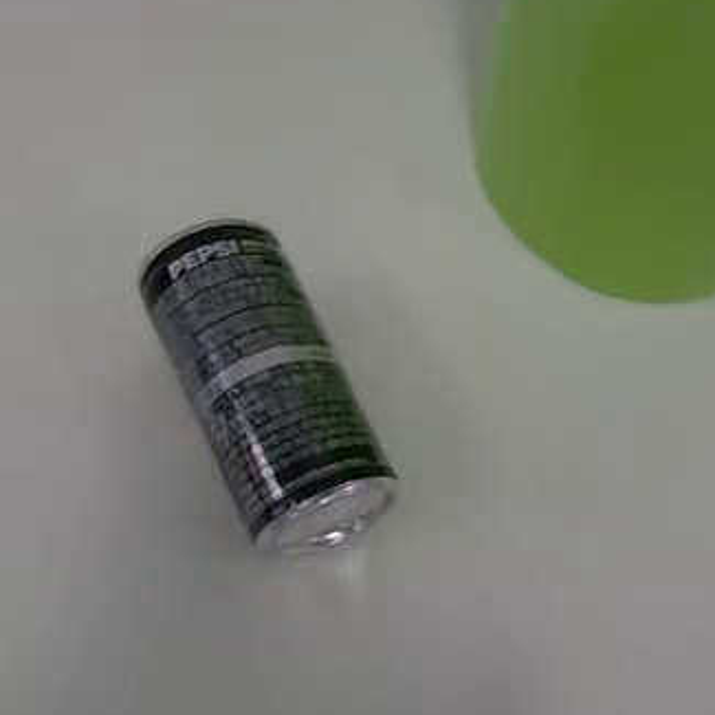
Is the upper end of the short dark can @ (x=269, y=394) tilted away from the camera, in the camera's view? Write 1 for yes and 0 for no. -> 1
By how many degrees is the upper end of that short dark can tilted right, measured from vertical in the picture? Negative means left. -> -26
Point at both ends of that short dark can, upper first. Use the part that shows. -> (x=188, y=230) and (x=343, y=541)
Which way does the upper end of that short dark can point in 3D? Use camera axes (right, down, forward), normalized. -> [-0.41, -0.80, 0.44]
